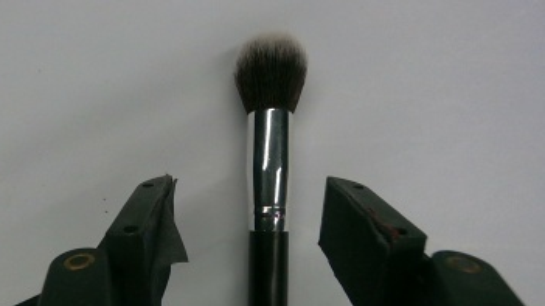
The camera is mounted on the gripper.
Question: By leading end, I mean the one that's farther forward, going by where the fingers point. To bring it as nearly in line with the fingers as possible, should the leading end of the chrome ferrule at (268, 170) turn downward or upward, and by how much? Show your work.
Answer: Ends: upper (269, 109); lower (267, 231)
Axis, lower to upper (right, down, forward): [0.01, -0.99, 0.15]
Fingers: [-0.16, -0.21, 0.97]
Result: turn it 70° down

